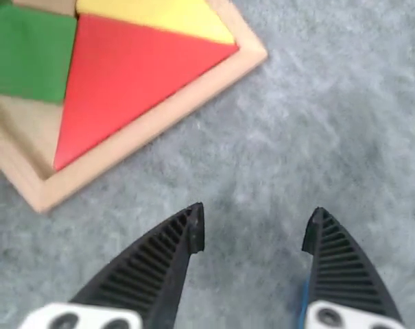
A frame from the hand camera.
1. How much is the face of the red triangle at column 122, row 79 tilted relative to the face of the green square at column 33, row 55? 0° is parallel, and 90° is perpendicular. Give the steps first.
Normal (right, down, forward): x=0.10, y=-0.03, z=-0.99
Other normal: x=0.12, y=0.00, z=-0.99
Result: 2 deg
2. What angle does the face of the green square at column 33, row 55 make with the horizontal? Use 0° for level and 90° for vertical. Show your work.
Normal (right, down, forward): x=0.12, y=0.00, z=-0.99
Up: x=0.11, y=-0.04, z=-0.99
Result: 3 deg
